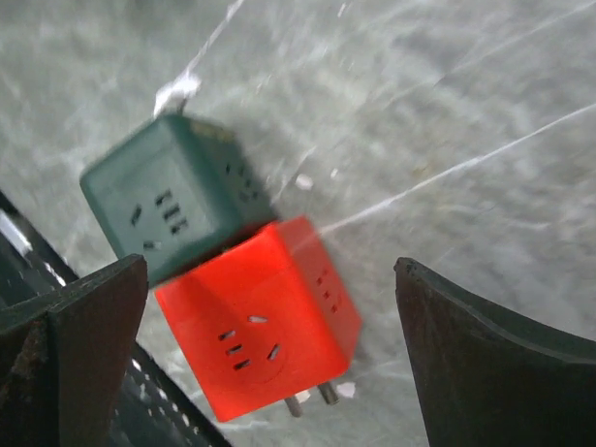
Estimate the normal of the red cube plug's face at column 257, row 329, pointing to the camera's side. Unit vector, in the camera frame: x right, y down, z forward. [-0.21, 0.12, -0.97]
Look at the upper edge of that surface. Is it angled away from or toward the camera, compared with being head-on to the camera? Toward.
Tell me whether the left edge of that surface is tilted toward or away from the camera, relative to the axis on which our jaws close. Away.
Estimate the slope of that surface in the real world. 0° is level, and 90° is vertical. 1 degree.
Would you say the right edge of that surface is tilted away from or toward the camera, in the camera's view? Toward.
